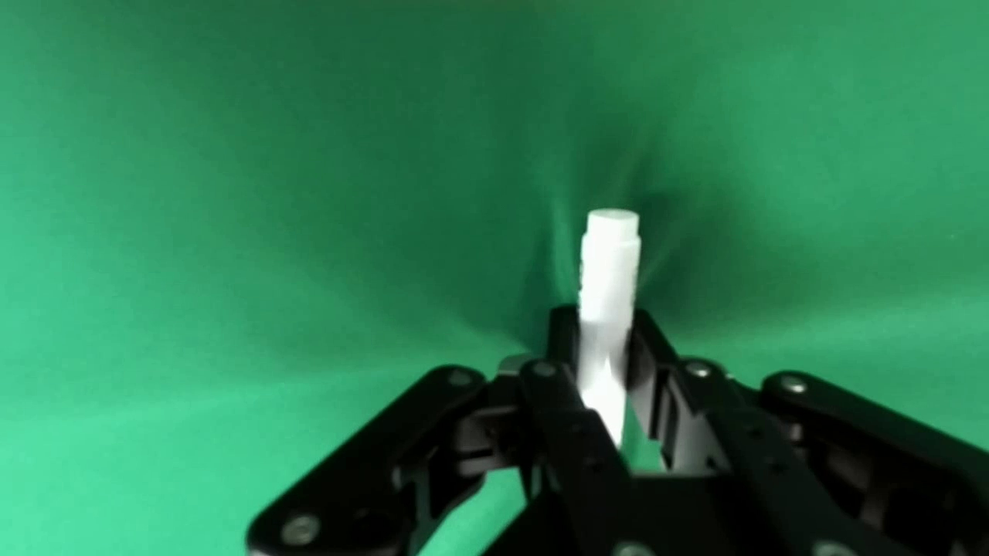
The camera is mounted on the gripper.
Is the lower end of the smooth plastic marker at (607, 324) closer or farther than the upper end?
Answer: farther
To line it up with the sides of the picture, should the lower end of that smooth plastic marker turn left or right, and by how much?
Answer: turn it 3 deg right
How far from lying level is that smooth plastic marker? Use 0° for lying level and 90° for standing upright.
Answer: 0 deg
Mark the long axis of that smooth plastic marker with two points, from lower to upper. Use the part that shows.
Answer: (601, 443) and (612, 208)
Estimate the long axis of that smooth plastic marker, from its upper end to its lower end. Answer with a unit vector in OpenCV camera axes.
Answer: [0.02, 0.95, 0.31]
